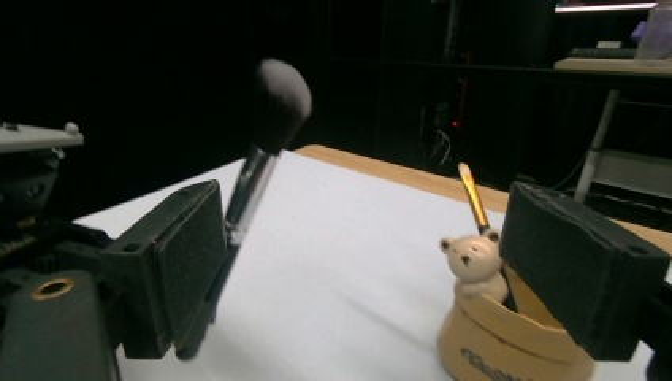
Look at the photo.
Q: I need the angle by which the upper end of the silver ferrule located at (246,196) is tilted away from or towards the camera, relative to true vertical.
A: Away by 6 deg.
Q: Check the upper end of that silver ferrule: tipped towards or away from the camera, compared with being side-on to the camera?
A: Towards.
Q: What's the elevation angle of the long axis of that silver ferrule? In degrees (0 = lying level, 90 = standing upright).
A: 61 deg.
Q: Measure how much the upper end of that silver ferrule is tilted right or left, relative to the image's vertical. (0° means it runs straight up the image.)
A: Right by 21 deg.
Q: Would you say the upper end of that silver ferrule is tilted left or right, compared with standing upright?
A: Right.
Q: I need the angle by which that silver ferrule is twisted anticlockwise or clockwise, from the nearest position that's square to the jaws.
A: Clockwise by 23 deg.
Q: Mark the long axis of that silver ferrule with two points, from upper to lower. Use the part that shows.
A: (264,150) and (228,244)
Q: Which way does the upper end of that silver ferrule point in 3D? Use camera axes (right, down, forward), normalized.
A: (0.40, -0.90, -0.19)
